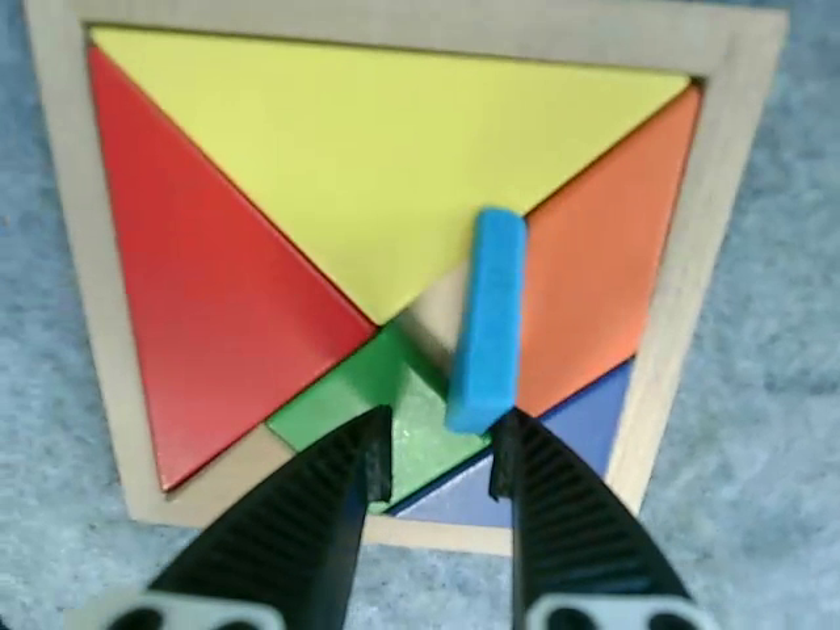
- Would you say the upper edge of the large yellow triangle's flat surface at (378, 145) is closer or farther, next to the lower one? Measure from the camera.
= closer
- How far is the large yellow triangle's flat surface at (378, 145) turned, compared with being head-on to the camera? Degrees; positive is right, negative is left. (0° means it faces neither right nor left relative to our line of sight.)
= -7
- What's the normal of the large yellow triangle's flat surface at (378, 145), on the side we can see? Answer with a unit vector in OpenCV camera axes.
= x=-0.06, y=0.43, z=-0.90
